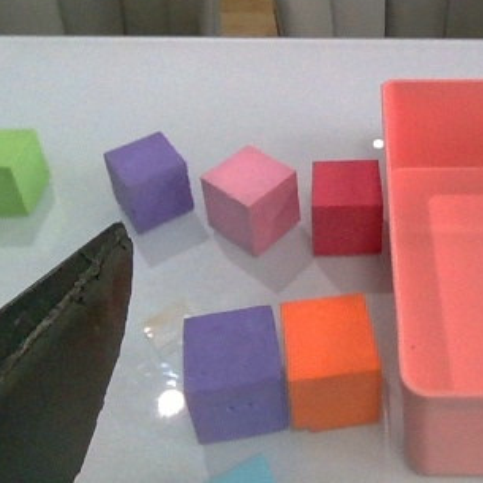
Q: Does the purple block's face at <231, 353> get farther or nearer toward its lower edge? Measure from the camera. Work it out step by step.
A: Normal (right, down, forward): x=-0.12, y=-0.68, z=-0.72
Result: nearer
